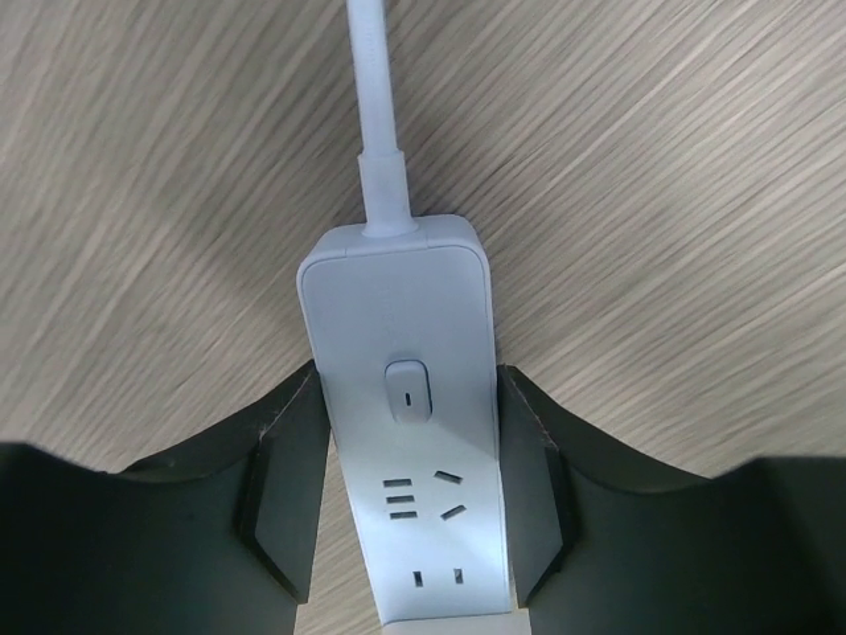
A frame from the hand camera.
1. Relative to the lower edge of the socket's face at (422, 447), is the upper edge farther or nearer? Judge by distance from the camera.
nearer
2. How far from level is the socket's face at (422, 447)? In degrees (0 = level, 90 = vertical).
4 deg
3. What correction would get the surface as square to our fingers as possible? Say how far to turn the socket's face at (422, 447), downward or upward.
turn it 23 deg down
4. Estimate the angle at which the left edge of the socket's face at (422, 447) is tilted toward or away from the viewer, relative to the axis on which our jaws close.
2 deg away
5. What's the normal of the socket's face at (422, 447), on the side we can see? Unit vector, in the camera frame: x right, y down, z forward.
x=-0.05, y=0.46, z=-0.89
